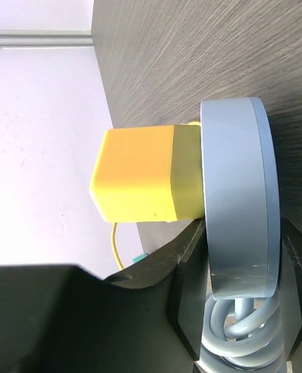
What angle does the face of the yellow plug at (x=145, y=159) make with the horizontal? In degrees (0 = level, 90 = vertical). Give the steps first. Normal (right, down, forward): (-0.24, -0.60, -0.76)
Up: (-0.96, 0.23, -0.19)
Result: 76°.
